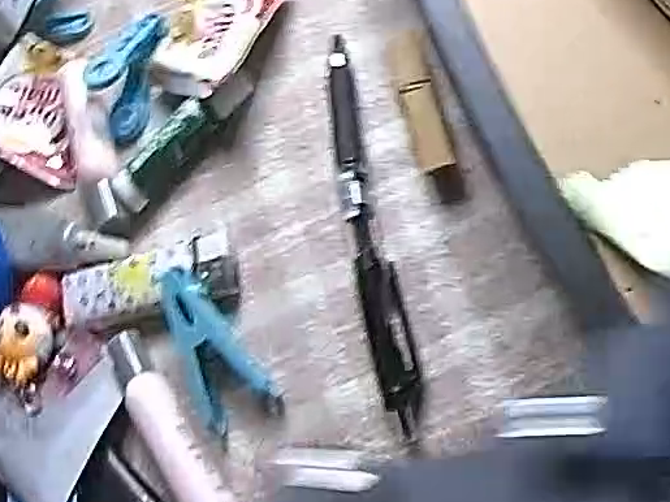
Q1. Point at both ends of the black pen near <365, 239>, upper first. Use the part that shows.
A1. <334, 36> and <419, 438>

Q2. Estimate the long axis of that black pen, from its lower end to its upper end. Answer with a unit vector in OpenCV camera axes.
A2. [-0.17, -0.93, 0.32]

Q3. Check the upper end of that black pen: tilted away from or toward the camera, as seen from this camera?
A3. Away.

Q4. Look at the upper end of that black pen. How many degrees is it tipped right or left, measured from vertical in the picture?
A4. 12° left.

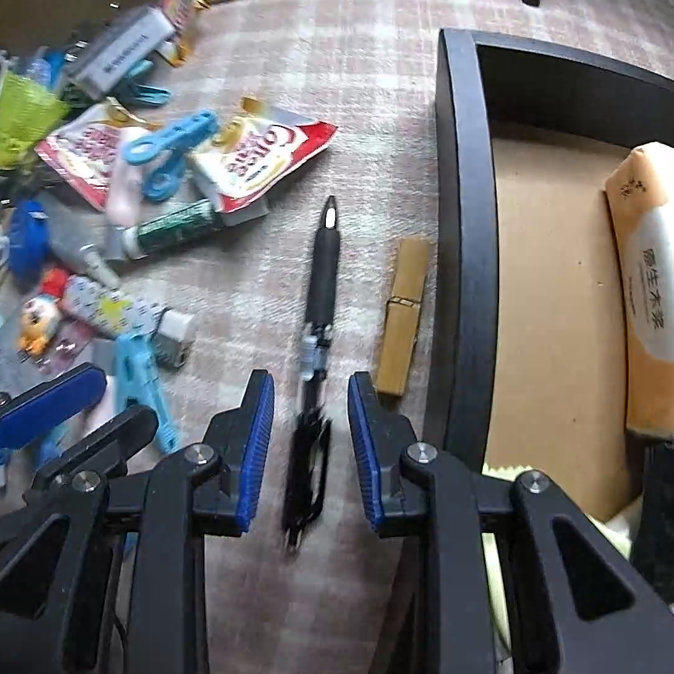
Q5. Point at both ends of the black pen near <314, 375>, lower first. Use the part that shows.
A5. <299, 553> and <328, 195>

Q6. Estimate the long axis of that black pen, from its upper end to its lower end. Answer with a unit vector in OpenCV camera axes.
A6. [-0.07, 1.00, -0.02]

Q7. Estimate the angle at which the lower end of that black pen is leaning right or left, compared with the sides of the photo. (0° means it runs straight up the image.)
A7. 5° left.

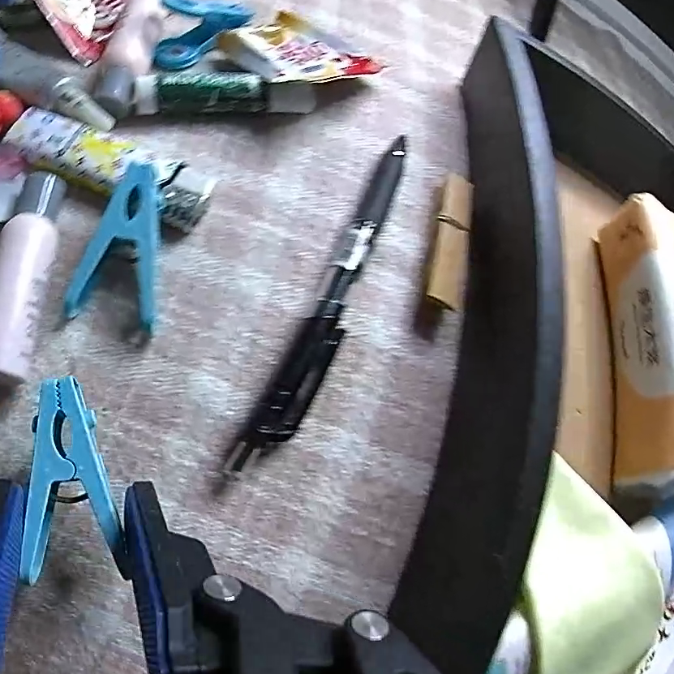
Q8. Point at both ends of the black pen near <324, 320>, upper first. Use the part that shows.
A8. <400, 134> and <226, 498>

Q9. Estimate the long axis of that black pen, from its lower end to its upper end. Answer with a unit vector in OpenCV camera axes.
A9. [0.41, -0.82, 0.40]

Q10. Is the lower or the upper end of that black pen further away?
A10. Upper.

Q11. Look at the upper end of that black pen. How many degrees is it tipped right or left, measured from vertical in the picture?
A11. 25° right.

